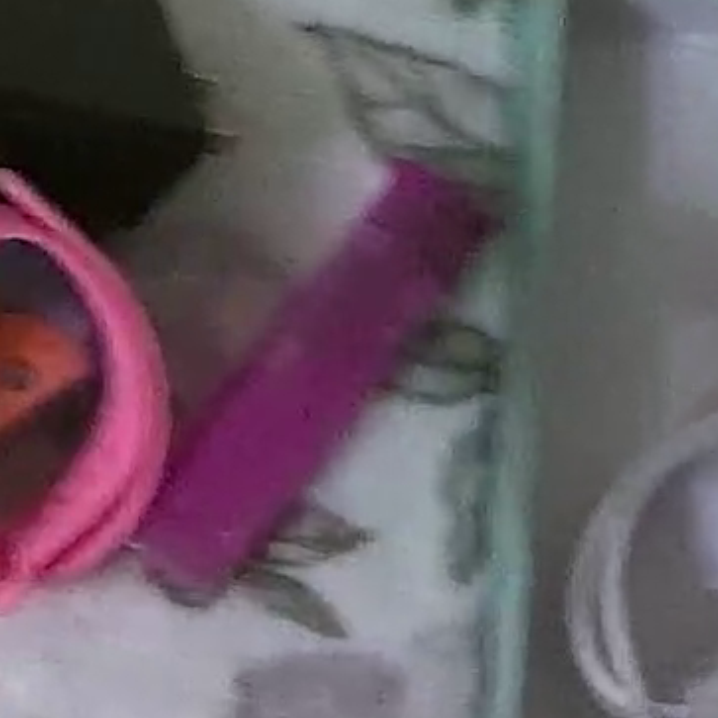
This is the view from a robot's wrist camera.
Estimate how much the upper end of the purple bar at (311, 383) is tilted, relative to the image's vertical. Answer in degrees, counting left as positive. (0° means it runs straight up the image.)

-35

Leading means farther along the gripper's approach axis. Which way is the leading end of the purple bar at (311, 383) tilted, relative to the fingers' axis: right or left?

right

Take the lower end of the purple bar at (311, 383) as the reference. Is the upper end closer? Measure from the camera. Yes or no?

no

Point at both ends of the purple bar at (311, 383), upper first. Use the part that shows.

(451, 172) and (163, 588)

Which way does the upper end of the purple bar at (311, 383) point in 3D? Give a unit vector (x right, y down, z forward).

x=0.53, y=-0.82, z=0.21

